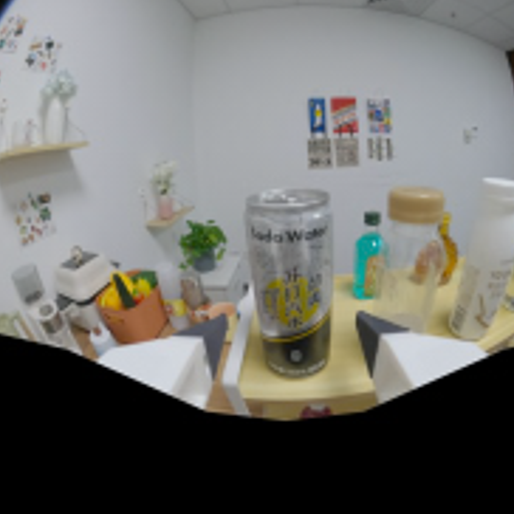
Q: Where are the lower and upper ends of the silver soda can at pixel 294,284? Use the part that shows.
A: 298,377 and 290,189
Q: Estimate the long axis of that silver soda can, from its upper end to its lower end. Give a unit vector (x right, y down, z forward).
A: x=0.09, y=0.90, z=0.42
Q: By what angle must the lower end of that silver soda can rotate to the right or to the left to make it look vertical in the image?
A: Turn it to the left by 2°
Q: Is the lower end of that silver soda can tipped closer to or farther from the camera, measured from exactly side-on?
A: Farther from the camera
